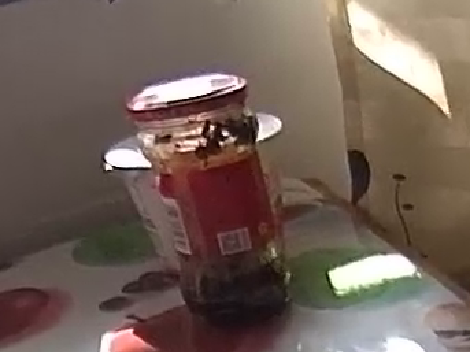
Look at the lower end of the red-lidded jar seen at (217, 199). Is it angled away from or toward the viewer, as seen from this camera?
Away
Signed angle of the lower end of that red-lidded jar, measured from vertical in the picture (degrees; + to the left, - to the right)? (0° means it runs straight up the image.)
-13
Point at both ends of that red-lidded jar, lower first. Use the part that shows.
(243, 324) and (188, 76)
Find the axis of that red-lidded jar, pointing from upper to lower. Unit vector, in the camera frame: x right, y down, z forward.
[0.17, 0.94, 0.28]
